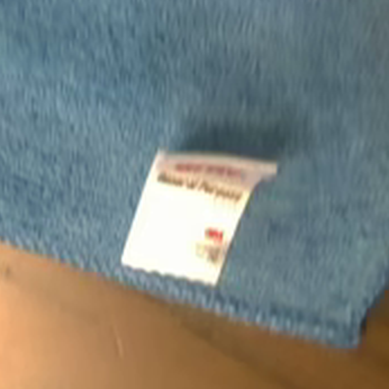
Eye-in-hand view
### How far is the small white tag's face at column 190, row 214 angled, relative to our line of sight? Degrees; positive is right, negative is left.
-5

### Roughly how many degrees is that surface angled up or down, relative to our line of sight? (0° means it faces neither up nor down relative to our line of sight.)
Down by 13°.

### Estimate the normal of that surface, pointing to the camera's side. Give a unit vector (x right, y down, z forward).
(-0.08, 0.20, -0.98)

